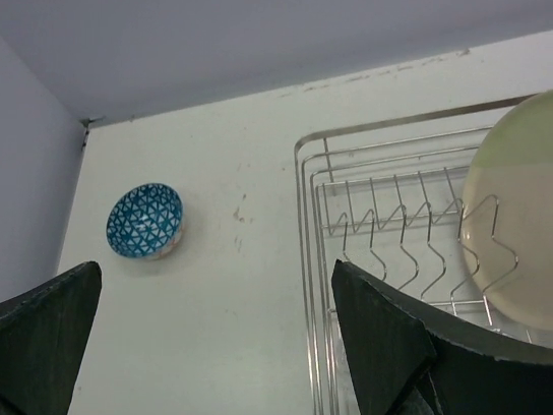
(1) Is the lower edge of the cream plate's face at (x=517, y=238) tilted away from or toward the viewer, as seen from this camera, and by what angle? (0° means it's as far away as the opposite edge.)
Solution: 6 degrees toward the viewer
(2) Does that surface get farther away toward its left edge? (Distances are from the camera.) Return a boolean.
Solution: True
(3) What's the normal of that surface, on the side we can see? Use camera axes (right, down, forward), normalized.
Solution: (-0.98, -0.09, -0.19)
